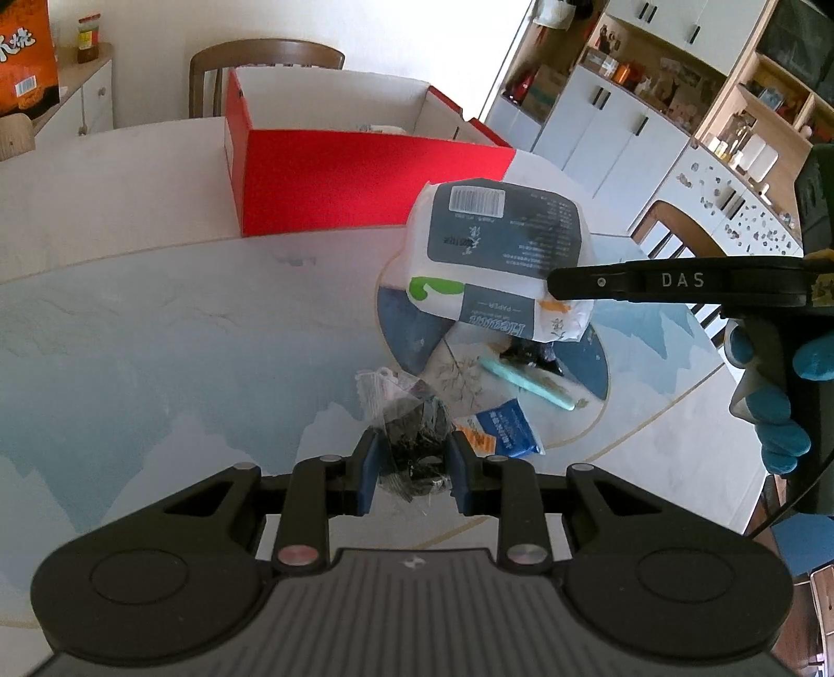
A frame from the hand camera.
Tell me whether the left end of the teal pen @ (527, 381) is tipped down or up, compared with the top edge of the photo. up
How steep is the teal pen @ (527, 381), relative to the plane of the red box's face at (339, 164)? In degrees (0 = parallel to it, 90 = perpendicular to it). 43°
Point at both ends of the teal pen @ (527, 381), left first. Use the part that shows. (478, 359) and (577, 404)
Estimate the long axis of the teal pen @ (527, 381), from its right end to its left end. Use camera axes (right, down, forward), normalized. x=-0.91, y=-0.40, z=-0.05
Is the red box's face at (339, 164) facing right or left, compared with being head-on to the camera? right
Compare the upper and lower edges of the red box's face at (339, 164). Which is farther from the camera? lower
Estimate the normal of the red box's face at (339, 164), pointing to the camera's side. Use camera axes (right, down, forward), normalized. x=0.41, y=0.80, z=-0.43
